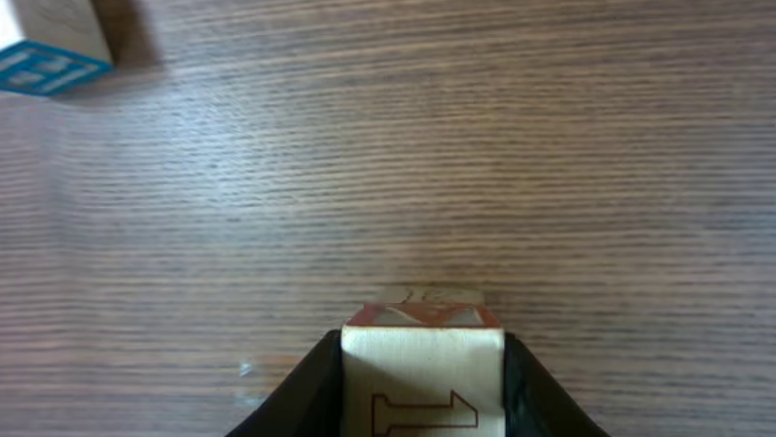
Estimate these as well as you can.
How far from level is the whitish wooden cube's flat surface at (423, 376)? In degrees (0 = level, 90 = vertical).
8 degrees
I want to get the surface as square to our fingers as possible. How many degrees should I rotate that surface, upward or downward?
turn it down by 26 degrees
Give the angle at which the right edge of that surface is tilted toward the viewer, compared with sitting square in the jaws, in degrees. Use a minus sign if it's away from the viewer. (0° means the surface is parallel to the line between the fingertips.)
0
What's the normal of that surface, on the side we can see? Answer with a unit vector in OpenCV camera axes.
(-0.09, 0.03, -1.00)
